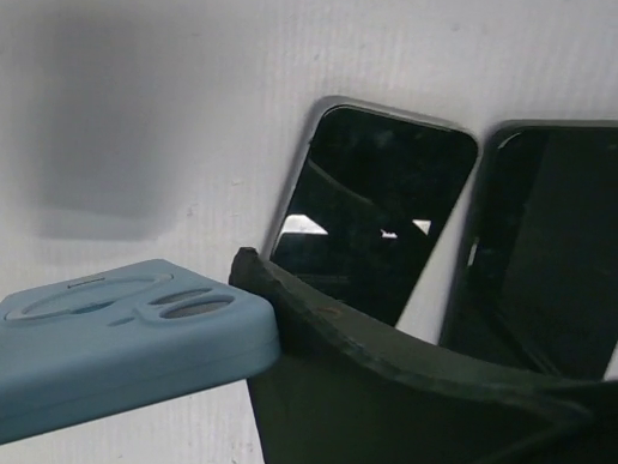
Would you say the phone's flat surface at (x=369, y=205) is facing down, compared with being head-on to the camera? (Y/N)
Y

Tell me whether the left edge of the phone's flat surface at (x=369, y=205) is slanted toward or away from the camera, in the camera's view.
Toward.

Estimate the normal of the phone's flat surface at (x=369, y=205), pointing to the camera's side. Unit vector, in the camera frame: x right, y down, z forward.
(0.18, 0.40, -0.90)

